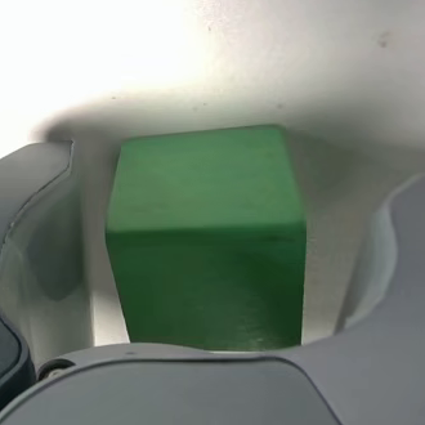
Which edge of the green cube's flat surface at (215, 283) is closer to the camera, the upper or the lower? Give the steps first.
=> Normal (right, down, forward): x=0.03, y=0.56, z=-0.83
Result: Upper.
